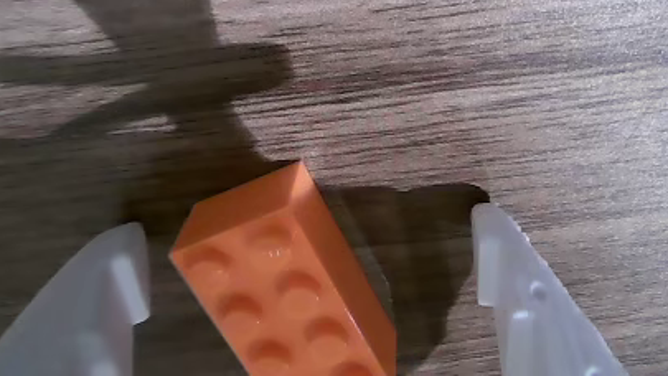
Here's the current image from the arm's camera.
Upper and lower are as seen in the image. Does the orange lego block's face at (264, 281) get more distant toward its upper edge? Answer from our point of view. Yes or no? No.
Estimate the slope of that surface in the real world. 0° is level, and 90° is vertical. 4°.
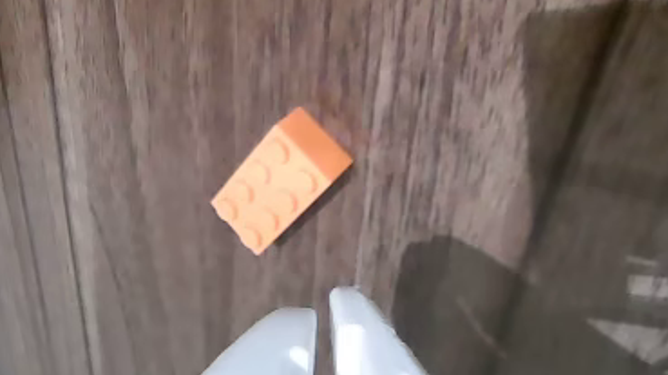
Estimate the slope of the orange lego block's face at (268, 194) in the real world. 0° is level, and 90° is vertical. 4°.
